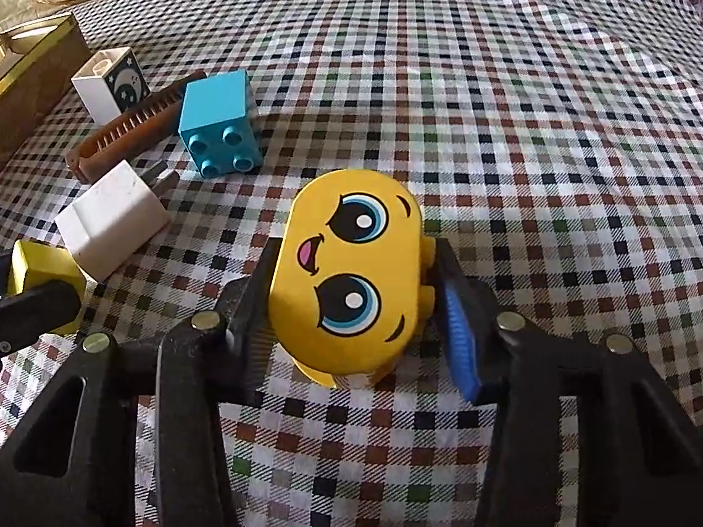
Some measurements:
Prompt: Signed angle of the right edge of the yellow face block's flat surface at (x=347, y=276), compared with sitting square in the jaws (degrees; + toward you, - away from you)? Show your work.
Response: Normal (right, down, forward): [-0.02, -0.42, -0.91]
Line between the fingertips: [1.00, 0.00, -0.01]
Result: 1

